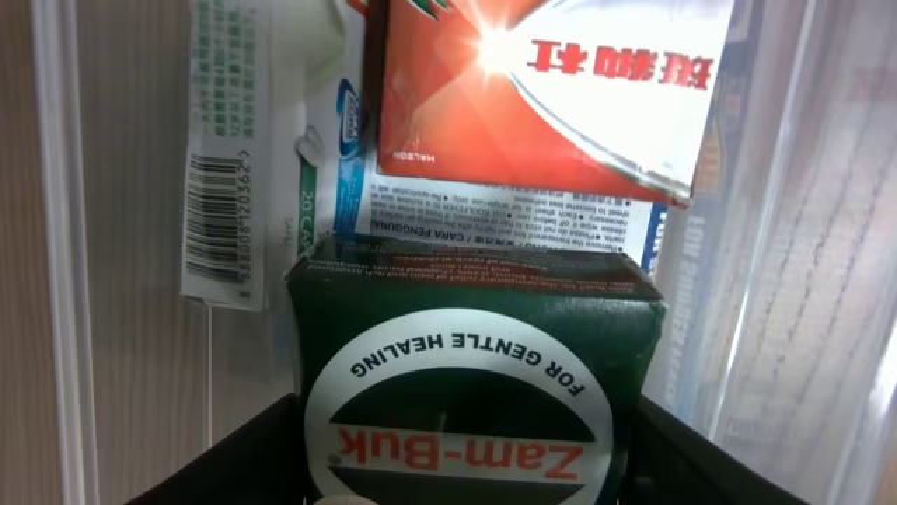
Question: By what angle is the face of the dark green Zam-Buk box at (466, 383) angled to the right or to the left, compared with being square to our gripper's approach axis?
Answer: to the left by 2 degrees

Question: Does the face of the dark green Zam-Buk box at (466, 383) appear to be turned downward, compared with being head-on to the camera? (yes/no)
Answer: yes

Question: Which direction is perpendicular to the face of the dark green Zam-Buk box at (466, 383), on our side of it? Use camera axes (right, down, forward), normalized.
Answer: (-0.04, 0.26, -0.97)

